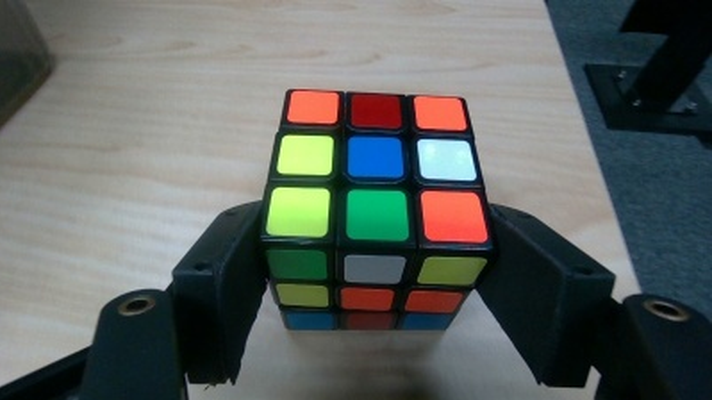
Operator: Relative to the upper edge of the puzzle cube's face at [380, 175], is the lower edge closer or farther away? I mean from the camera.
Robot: closer
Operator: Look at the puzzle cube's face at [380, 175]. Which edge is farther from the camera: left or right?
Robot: right
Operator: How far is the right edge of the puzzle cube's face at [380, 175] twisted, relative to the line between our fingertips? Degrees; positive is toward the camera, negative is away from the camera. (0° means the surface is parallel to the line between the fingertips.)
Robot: -1
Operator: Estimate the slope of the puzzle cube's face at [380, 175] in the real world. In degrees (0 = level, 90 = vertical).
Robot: 5 deg
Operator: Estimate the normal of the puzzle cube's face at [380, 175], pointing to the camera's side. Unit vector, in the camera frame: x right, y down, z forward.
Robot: (0.07, -0.55, -0.83)
